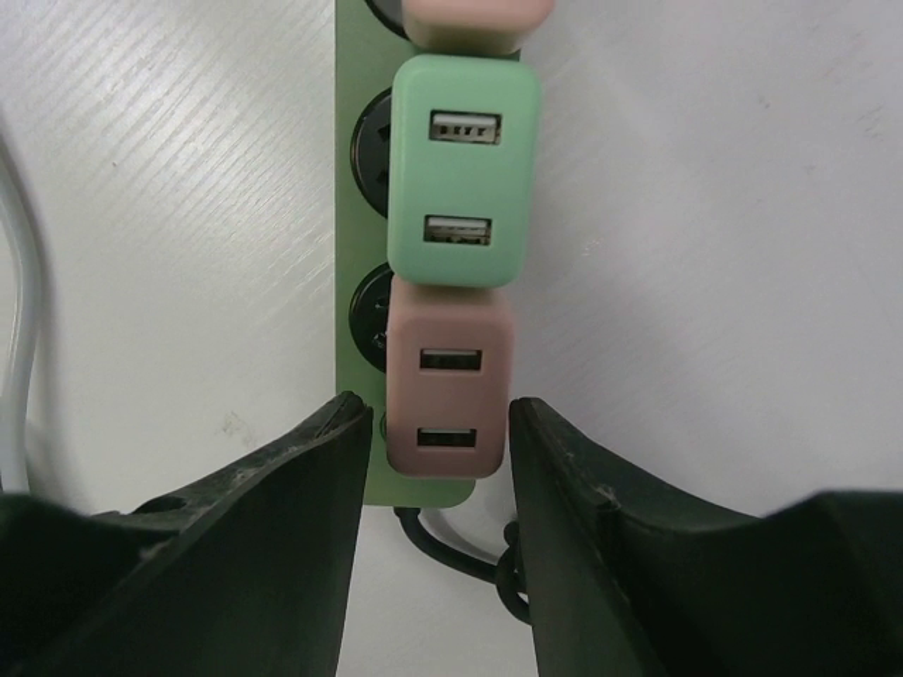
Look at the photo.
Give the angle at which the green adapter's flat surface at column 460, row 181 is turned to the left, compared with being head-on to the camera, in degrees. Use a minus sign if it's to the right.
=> -2
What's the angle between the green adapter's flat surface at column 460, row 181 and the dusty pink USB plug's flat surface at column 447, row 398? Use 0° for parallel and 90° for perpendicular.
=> 3°
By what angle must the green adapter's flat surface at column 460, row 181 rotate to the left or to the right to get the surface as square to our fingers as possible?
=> turn it 1° left
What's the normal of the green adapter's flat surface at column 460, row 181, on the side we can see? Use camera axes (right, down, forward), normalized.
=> x=0.02, y=0.37, z=-0.93
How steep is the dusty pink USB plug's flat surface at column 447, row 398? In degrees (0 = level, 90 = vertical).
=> 4°
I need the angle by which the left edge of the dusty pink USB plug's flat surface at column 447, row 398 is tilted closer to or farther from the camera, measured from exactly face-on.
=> 3° farther
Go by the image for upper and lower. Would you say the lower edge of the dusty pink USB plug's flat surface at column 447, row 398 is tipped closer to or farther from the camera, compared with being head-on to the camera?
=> farther
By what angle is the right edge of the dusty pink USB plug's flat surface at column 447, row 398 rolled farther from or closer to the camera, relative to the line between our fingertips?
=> 2° closer
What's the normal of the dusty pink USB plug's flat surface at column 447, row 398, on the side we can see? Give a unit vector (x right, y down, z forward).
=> x=-0.04, y=0.37, z=-0.93
